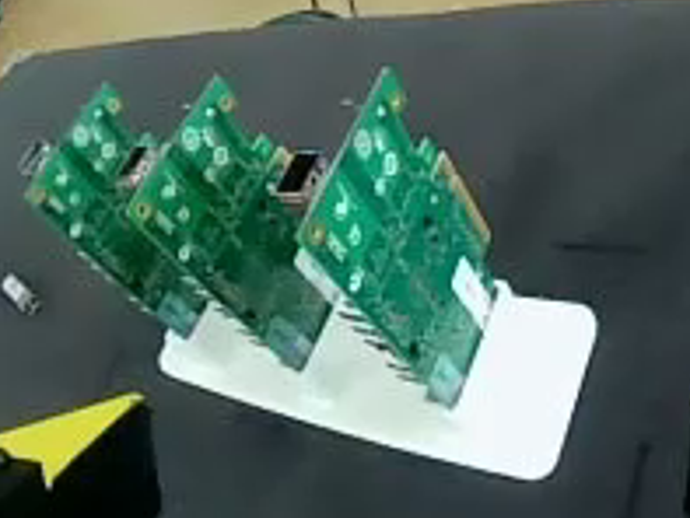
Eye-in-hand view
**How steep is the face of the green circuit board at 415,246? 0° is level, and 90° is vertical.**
89°.

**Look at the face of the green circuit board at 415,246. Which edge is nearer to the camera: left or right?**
Left.

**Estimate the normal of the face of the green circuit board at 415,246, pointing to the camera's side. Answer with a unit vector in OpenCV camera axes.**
(0.79, 0.14, -0.60)

